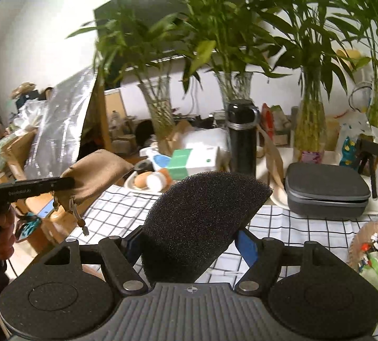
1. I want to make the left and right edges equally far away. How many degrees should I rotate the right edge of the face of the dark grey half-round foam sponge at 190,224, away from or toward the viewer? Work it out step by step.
Normal (right, down, forward): x=-0.01, y=-0.25, z=-0.97
Result: 0 degrees.
